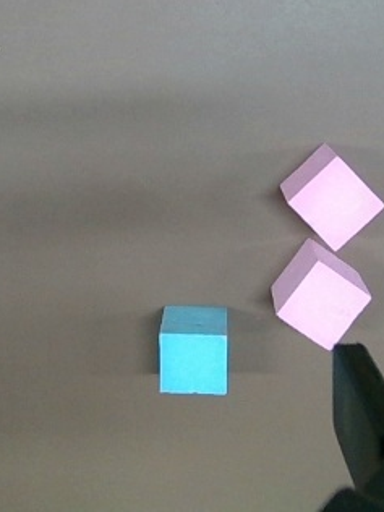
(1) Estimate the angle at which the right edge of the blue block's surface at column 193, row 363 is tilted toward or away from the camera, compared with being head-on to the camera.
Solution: 2 deg toward the camera
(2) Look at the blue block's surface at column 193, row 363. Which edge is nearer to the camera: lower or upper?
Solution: the upper edge
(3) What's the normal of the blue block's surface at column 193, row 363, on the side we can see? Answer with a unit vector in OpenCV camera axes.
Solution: x=-0.04, y=0.33, z=-0.94
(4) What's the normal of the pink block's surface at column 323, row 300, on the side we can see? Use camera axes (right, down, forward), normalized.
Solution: x=-0.03, y=0.34, z=-0.94
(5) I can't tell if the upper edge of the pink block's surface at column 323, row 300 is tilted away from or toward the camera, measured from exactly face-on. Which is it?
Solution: toward the camera
